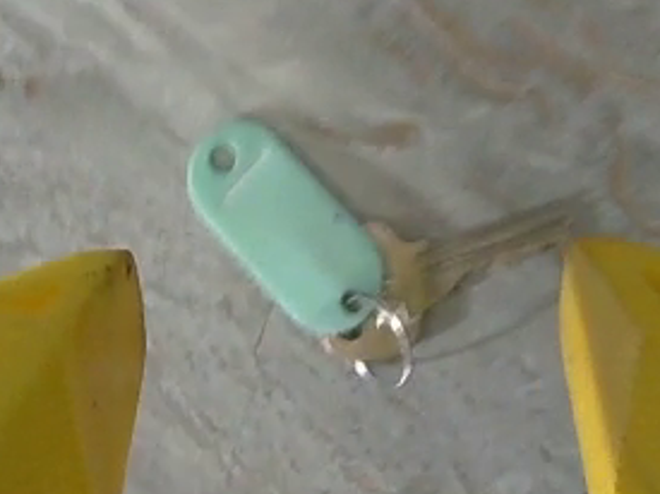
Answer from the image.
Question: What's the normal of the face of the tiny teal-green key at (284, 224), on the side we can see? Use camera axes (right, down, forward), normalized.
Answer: (-0.26, 0.08, -0.96)

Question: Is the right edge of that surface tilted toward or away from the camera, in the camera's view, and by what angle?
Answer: Toward by 18 degrees

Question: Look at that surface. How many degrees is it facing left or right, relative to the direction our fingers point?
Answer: Left by 17 degrees

